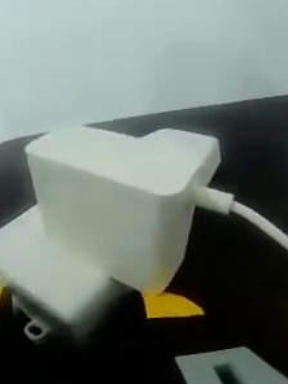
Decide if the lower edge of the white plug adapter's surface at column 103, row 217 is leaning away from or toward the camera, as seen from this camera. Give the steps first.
Normal (right, down, forward): [-0.47, 0.50, -0.73]
Result: Away
